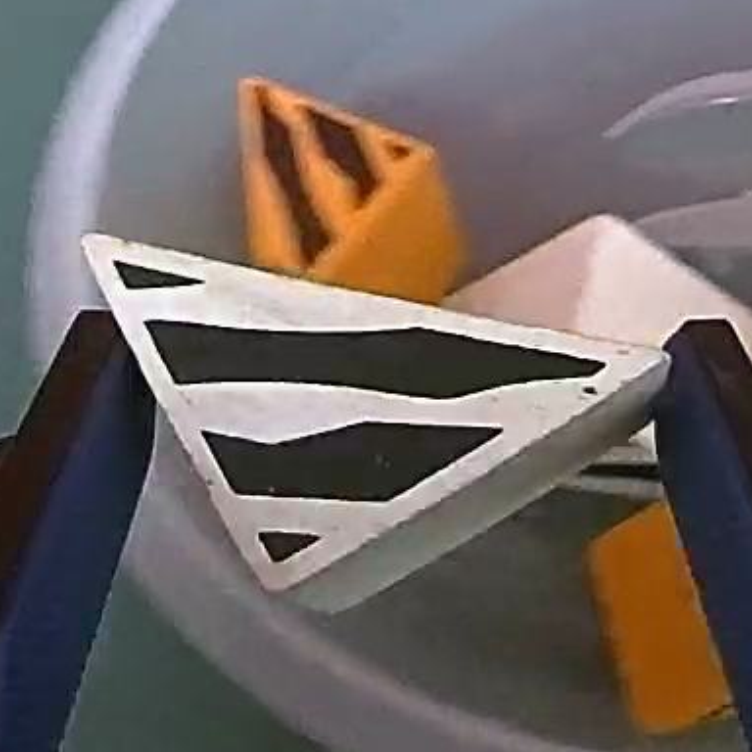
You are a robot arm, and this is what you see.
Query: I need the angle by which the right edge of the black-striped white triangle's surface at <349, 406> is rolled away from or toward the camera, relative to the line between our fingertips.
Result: 2° toward
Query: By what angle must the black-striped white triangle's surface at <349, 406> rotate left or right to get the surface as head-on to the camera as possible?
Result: turn it 4° right
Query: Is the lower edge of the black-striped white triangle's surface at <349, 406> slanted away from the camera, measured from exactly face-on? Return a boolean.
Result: false
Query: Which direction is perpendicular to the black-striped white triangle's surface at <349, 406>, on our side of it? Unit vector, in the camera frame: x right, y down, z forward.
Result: (-0.05, -0.40, -0.92)
